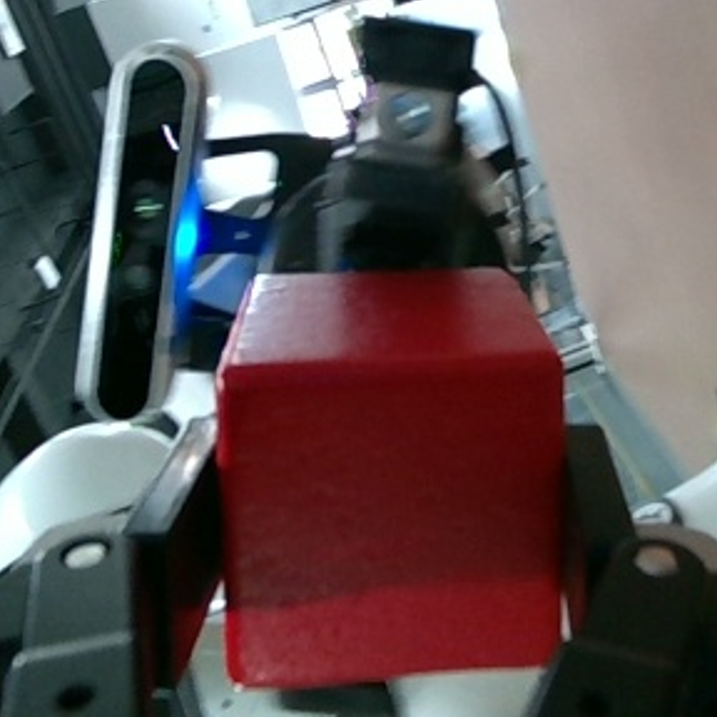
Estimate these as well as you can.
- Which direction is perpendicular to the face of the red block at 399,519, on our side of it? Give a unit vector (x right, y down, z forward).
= [-0.05, 0.34, -0.94]
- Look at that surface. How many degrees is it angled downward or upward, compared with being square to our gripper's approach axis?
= 0°.
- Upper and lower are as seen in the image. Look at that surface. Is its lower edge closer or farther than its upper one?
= Farther.
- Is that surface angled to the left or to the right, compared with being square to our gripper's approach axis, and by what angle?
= Right by 3°.
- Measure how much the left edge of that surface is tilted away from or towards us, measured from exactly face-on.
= 0°.
